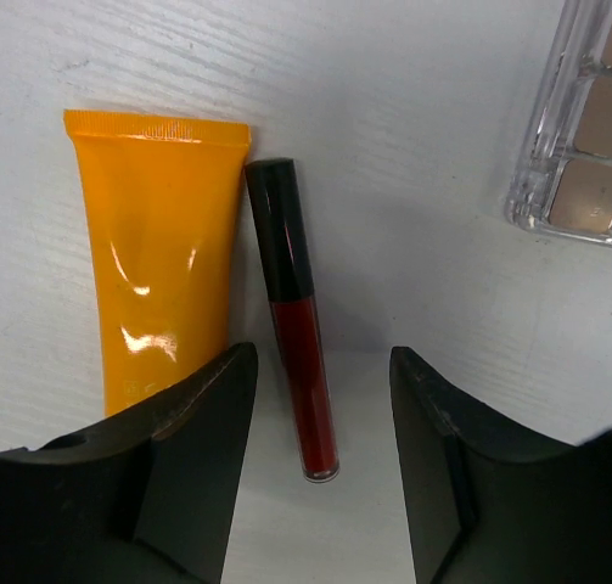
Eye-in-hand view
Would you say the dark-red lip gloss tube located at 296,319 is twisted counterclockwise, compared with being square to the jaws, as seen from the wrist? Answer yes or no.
yes
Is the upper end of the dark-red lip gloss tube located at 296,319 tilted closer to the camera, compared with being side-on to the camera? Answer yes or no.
yes
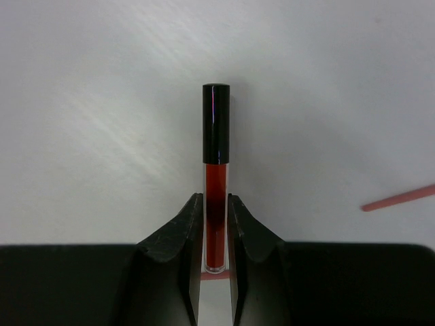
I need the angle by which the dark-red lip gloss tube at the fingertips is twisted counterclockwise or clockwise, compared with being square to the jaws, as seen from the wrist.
1° CW
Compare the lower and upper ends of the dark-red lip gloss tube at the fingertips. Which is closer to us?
upper
